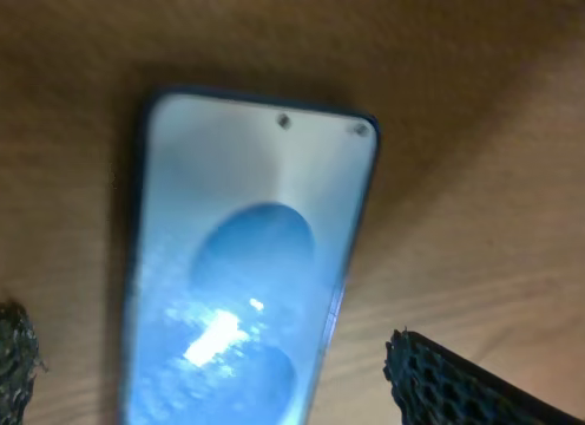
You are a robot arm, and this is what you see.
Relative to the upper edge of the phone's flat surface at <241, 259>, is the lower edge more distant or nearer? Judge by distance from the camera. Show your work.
Normal (right, down, forward): [0.55, 0.33, -0.77]
Result: more distant

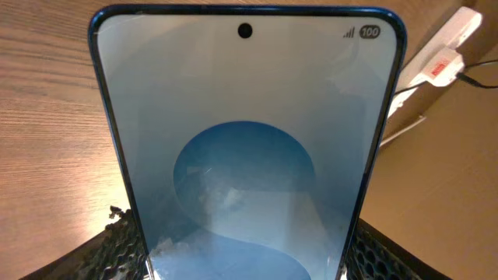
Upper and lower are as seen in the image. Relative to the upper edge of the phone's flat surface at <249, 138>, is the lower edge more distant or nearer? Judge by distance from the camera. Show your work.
Normal (right, down, forward): [-0.02, 0.43, -0.90]
Result: more distant

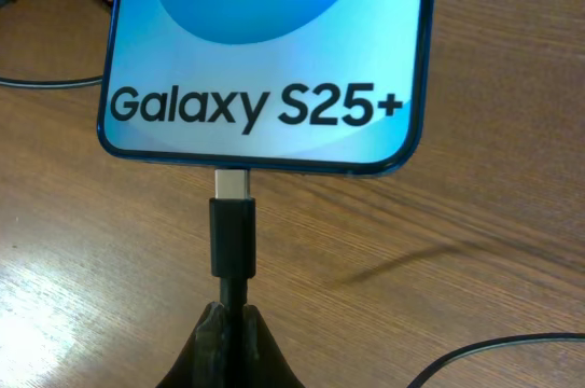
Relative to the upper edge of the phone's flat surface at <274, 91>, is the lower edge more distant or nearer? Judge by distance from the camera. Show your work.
Normal (right, down, forward): [-0.14, -0.08, -0.99]
Result: nearer

